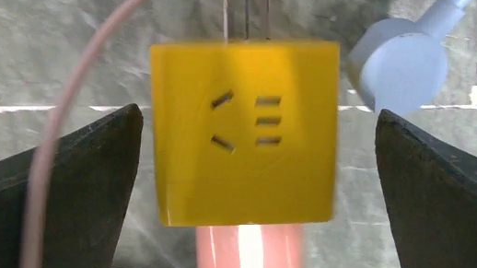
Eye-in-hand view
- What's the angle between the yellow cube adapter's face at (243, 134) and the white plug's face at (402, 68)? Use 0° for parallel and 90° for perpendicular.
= 9 degrees
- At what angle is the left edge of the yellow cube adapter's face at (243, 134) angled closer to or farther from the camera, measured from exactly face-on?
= 0 degrees
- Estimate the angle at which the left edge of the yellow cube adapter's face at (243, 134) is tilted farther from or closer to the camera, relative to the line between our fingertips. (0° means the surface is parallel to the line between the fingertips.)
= 5 degrees closer
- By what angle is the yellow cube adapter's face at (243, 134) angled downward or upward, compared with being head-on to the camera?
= 21 degrees down
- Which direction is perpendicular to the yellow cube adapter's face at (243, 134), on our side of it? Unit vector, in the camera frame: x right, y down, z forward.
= [-0.01, 0.36, -0.93]
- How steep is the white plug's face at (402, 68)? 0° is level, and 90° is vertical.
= 5 degrees
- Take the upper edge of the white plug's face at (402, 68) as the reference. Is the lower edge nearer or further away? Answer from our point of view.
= Further away
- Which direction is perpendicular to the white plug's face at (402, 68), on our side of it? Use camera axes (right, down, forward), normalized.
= [0.00, 0.51, -0.86]
